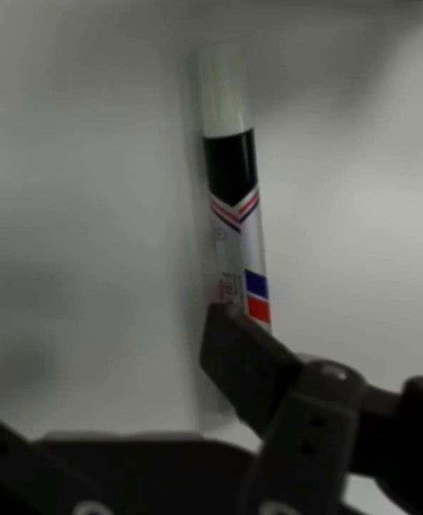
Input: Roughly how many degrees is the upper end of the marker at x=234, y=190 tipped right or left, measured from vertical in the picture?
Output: 6 degrees left.
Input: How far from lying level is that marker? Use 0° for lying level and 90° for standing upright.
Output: 1 degree.
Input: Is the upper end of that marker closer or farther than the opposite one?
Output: Closer.
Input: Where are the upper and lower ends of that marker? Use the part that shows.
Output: x=219, y=44 and x=248, y=332
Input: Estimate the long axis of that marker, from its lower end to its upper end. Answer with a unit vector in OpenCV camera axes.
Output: x=-0.10, y=-0.91, z=-0.40
